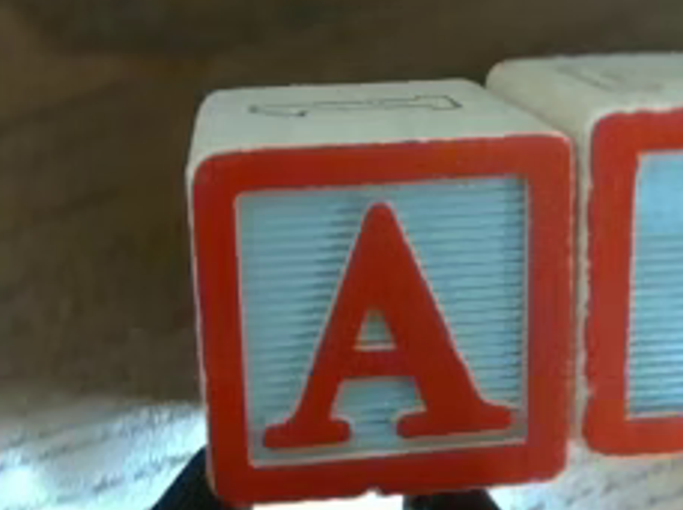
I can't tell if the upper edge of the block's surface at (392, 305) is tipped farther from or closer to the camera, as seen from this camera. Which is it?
closer to the camera
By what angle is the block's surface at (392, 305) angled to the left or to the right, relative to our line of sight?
9° to the right
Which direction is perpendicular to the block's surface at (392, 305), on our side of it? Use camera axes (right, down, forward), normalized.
(0.10, 0.27, -0.96)
